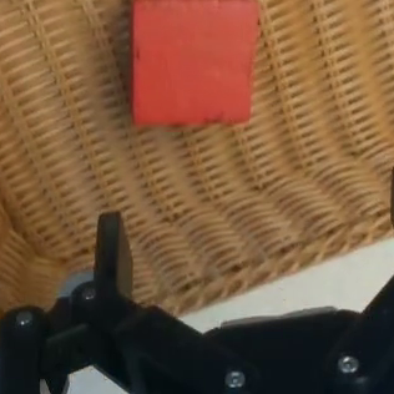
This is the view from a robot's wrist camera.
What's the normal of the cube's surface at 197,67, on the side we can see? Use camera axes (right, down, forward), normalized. x=0.12, y=0.32, z=-0.94
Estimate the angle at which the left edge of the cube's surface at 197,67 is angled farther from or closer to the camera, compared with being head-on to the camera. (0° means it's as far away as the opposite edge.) 7° closer
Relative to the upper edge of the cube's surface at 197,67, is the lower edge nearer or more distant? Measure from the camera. more distant
